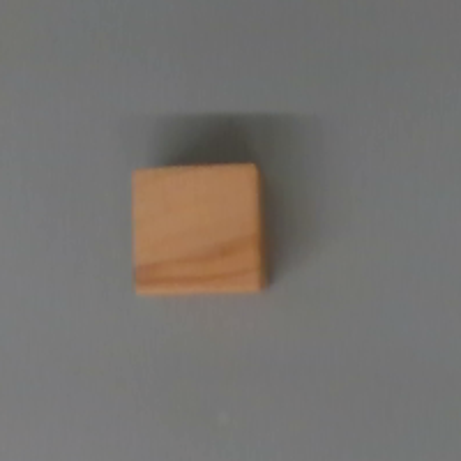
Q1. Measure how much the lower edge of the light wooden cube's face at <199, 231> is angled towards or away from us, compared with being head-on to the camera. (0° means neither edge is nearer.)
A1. 2° towards us

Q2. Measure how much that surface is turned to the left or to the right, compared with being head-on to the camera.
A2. 6° to the left

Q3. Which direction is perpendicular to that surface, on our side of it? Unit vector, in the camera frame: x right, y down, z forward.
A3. [-0.09, -0.03, -1.00]

